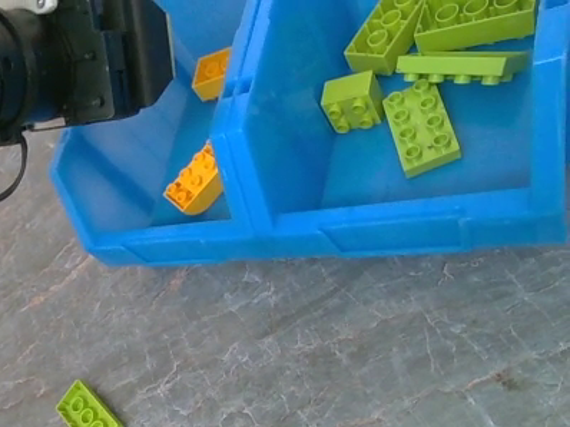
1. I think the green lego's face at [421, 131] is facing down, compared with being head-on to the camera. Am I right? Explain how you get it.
Normal (right, down, forward): [-0.41, -0.47, -0.78]
Result: No
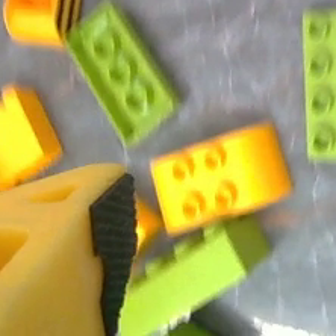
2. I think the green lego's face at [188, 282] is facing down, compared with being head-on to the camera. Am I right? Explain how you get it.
Normal (right, down, forward): [-0.49, 0.09, -0.86]
Result: Yes
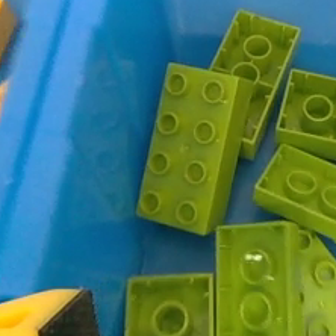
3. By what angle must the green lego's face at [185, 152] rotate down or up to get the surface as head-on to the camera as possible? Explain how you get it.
Normal (right, down, forward): [-0.41, 0.04, -0.91]
Result: Turn it up by 1°
